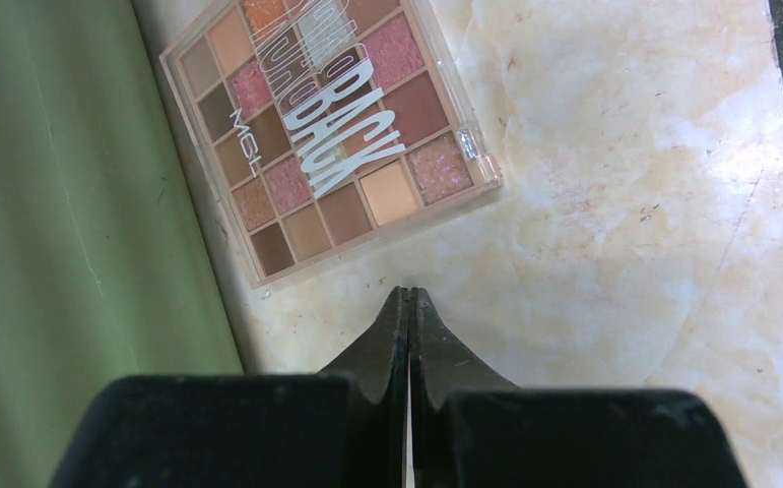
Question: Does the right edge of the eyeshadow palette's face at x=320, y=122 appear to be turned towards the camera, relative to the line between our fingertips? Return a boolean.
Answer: true

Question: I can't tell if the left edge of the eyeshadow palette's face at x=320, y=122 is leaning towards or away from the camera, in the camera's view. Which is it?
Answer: away from the camera

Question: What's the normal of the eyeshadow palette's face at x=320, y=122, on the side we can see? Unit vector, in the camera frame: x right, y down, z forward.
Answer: x=-0.49, y=0.18, z=-0.85

